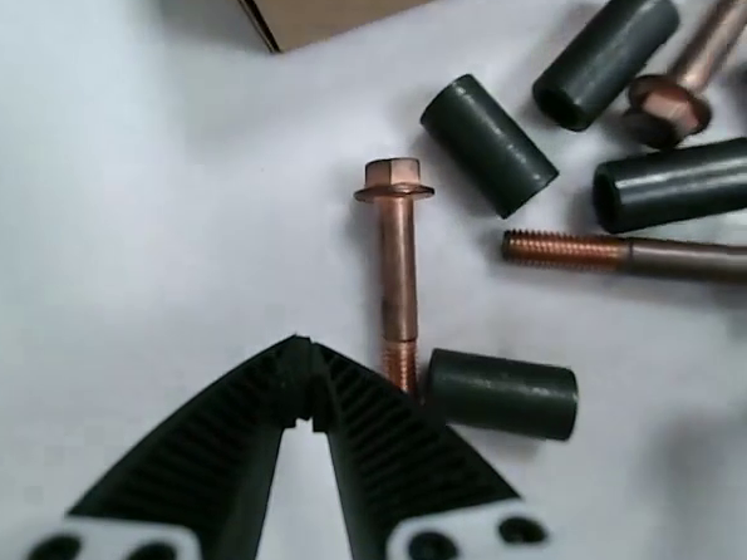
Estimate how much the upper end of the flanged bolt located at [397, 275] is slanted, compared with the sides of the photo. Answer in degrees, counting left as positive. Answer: 1
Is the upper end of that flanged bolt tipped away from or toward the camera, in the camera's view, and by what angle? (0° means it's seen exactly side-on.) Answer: Toward the camera by 5°.
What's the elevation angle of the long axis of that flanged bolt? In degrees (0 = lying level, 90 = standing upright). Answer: 9°.
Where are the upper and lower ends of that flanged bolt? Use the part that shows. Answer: [394, 159] and [400, 393]
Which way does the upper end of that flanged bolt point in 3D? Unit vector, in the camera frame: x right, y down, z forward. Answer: (-0.03, -1.00, -0.09)
